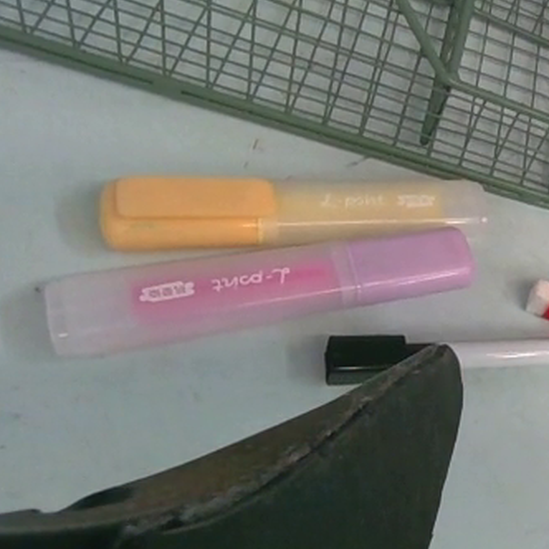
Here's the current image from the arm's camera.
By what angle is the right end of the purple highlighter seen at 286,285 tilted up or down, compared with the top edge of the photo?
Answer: 10° up
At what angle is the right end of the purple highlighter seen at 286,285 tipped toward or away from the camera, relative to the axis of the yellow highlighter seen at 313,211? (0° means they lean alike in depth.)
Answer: 3° toward
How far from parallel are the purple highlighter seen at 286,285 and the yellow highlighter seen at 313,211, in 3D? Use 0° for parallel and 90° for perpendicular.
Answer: 6°
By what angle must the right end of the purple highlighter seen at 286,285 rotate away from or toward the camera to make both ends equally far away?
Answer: Turn it 6° toward the camera
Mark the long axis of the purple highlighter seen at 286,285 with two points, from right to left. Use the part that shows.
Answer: 472,254 and 48,325
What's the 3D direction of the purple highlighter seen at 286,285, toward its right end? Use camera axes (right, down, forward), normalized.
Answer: [0.98, -0.18, 0.08]
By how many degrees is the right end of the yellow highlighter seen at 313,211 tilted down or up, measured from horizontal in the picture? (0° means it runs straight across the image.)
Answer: 2° up
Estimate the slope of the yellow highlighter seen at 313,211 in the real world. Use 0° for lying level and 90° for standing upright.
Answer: 2°
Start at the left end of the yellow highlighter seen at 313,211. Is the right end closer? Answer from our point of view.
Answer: No
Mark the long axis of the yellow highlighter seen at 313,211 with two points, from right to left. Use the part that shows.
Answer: 486,204 and 99,219
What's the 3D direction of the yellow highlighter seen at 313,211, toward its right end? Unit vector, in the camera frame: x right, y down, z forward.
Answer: [0.99, -0.10, 0.14]
